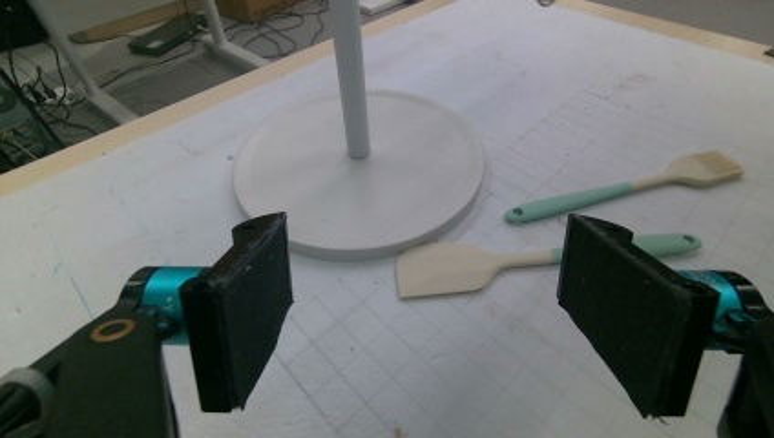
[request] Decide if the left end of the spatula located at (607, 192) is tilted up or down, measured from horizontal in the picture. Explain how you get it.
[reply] Ends: left (506, 218); right (739, 159)
Result: down
